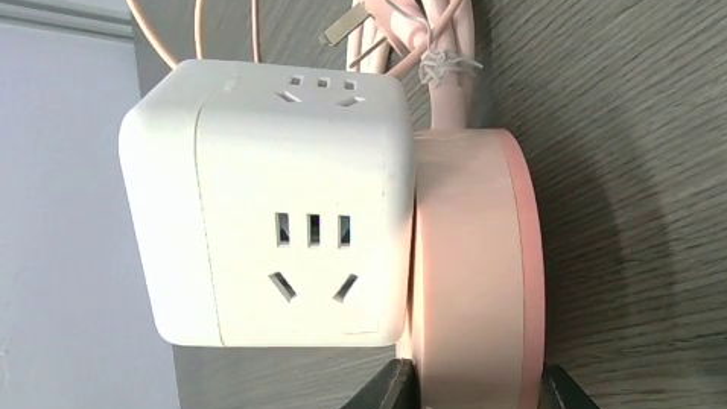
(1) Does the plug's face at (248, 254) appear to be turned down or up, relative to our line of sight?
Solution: down
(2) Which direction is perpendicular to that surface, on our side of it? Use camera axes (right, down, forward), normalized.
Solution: (-0.02, 0.40, -0.92)
